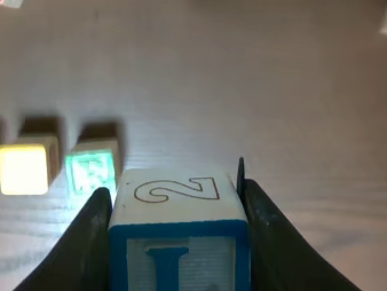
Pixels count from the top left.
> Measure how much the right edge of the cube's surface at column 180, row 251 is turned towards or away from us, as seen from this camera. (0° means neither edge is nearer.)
6° away.
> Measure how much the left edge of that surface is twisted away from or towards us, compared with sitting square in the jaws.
4° towards.
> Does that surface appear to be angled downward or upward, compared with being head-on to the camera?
Down.
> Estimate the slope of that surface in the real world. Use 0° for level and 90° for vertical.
5°.
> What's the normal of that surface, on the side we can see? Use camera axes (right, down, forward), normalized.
[0.13, 0.19, -0.97]
